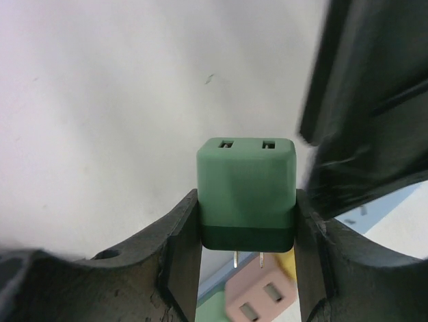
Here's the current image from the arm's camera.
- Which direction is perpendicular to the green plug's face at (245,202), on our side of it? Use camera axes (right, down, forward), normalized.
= (-0.19, 0.29, -0.94)
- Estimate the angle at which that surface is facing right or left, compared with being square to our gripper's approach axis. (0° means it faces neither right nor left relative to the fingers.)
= 5° left
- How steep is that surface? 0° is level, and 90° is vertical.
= 20°
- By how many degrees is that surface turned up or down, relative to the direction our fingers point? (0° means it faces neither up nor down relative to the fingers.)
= 34° up
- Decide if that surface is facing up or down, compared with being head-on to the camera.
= Down
